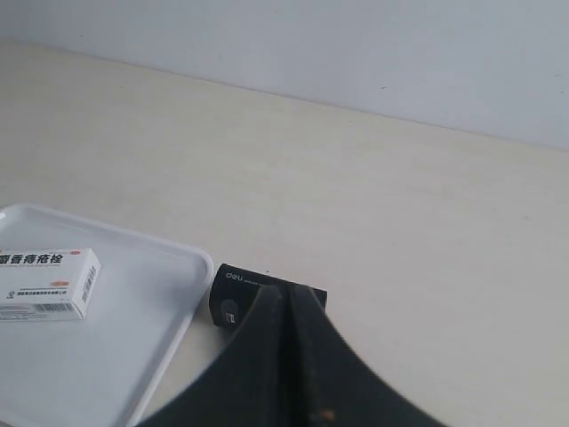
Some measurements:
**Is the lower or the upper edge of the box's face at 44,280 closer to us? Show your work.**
Normal (right, down, forward): x=0.01, y=-0.66, z=-0.75
Result: The lower edge.

